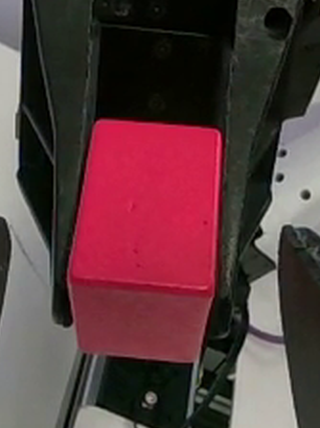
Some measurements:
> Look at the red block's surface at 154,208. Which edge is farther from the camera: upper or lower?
Upper.
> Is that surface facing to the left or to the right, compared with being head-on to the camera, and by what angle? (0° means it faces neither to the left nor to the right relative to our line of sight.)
Right by 1 degree.
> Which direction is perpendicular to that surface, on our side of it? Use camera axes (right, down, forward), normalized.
x=0.03, y=-0.41, z=-0.91
